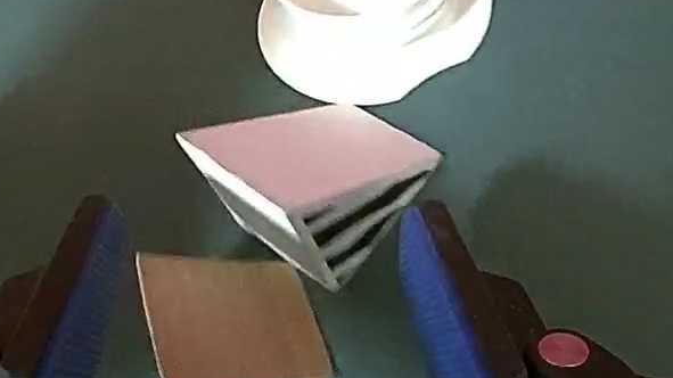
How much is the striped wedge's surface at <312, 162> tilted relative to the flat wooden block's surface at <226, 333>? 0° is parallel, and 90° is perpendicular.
23 degrees
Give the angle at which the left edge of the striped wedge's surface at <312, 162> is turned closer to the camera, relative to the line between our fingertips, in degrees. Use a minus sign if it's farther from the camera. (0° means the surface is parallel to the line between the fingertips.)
7
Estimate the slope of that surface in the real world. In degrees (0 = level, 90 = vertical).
36 degrees
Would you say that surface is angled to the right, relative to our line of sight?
yes
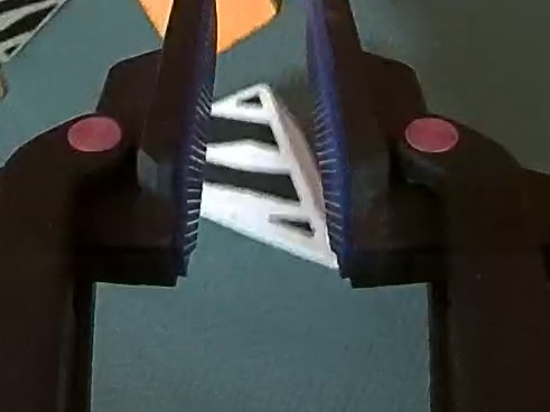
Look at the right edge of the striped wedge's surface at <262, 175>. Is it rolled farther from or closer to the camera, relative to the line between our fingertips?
closer to the camera
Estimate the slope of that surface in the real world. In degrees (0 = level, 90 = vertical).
7 degrees
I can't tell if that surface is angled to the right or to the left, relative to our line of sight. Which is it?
to the left
